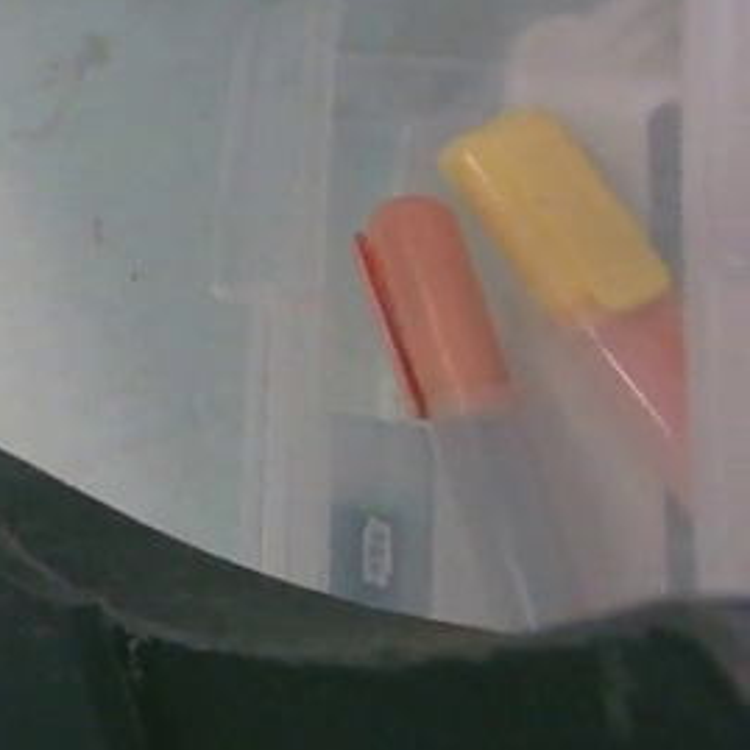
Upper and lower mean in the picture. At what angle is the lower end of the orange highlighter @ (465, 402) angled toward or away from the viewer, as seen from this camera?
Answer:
3 degrees toward
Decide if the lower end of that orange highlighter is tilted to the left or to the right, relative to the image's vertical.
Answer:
Right
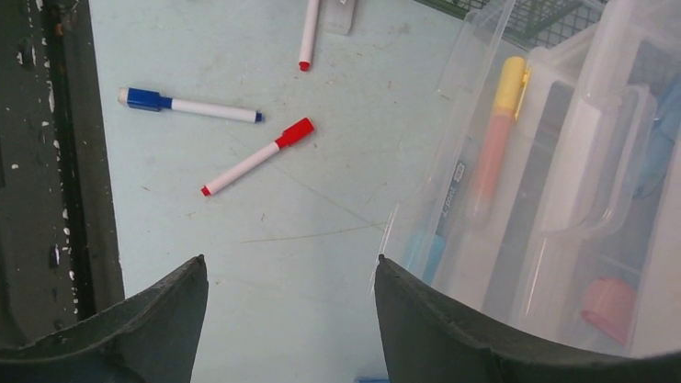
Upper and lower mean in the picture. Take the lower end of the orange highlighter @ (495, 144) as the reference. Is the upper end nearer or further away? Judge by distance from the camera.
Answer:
Further away
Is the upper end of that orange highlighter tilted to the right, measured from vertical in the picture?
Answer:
Yes
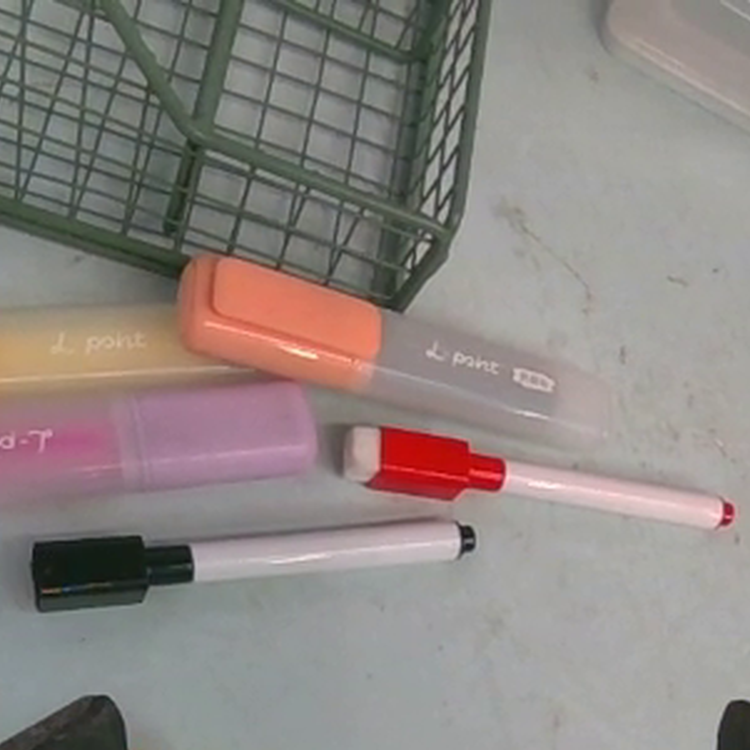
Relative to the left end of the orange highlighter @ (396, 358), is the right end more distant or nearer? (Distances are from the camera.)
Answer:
More distant
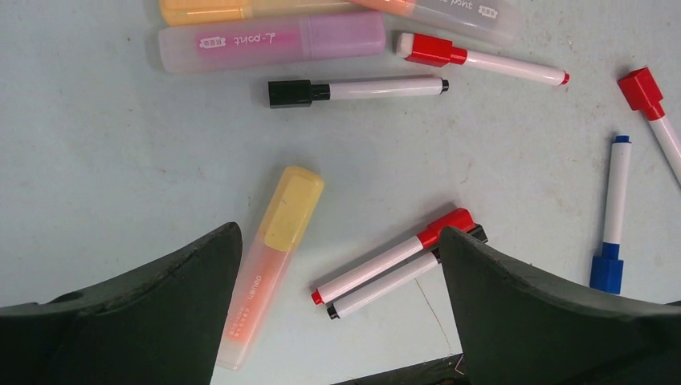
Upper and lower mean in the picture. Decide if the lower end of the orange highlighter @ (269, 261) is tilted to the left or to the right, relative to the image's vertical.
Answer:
Left
